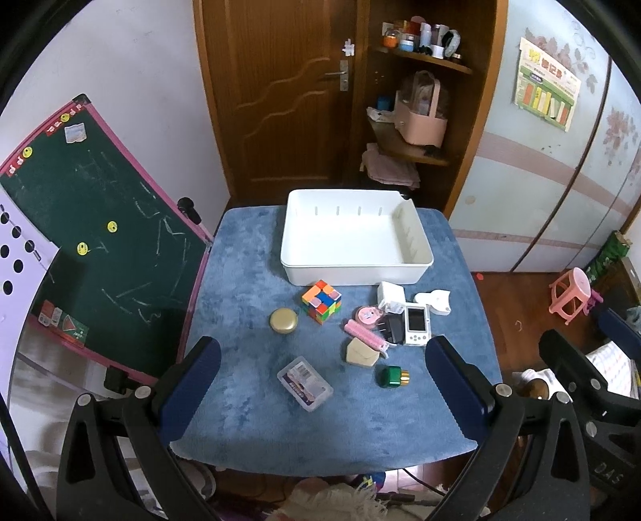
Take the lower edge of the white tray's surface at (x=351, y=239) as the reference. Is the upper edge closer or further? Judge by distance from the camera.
Further.
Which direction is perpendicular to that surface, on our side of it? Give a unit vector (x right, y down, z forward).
[-0.01, -0.61, -0.79]
